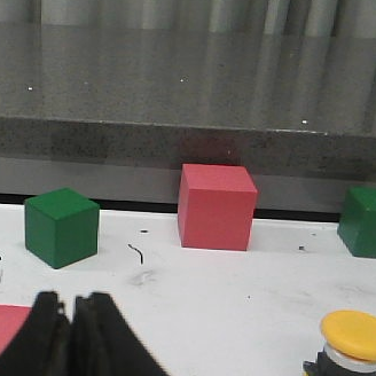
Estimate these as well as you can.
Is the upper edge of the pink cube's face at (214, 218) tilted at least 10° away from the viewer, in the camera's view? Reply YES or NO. NO
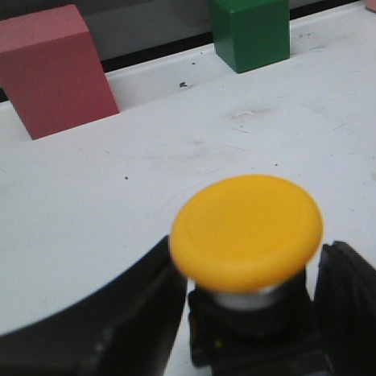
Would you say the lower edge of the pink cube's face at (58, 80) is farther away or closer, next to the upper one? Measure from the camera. Farther away
